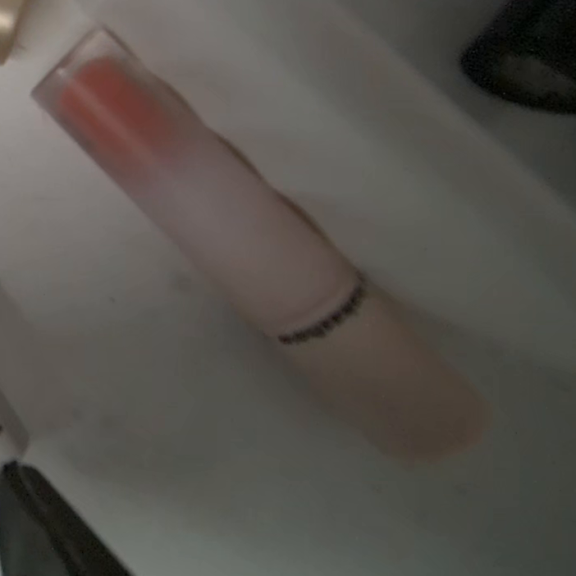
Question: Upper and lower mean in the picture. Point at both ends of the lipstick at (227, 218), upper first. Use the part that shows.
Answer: (65, 56) and (459, 450)

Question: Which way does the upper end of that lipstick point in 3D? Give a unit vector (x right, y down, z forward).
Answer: x=-0.58, y=-0.71, z=-0.39

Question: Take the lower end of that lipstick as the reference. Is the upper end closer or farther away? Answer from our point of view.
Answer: Closer

